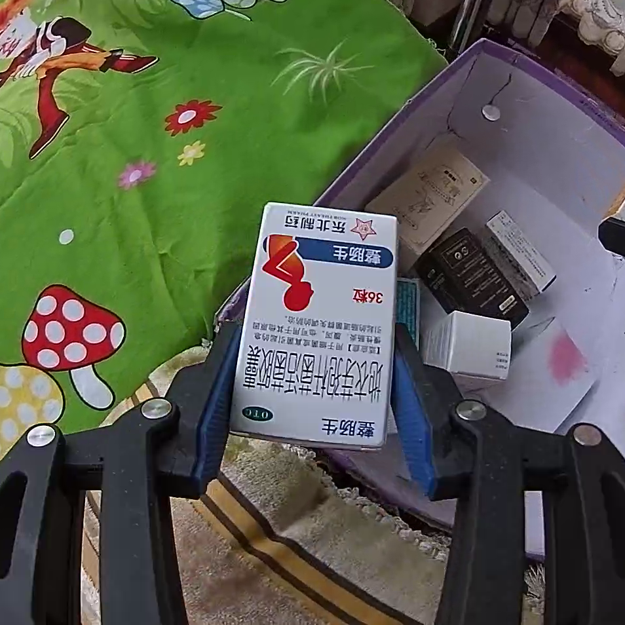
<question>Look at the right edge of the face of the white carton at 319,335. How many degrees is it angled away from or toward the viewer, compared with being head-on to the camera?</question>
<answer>Away by 4°</answer>
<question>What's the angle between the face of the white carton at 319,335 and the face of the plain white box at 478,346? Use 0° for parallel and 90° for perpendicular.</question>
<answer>5°</answer>
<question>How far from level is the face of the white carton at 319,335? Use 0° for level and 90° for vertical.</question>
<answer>3°</answer>
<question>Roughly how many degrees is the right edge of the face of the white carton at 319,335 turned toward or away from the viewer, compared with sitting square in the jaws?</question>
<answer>Away by 2°</answer>
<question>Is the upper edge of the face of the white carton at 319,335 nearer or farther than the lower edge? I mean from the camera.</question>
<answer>Farther</answer>
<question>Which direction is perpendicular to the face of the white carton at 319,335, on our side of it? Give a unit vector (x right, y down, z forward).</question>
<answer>x=0.05, y=-0.21, z=-0.98</answer>
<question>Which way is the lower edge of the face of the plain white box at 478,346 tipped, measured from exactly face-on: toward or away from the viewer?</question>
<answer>Toward</answer>
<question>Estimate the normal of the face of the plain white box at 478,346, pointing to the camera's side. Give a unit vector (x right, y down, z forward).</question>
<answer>x=0.03, y=-0.28, z=-0.96</answer>
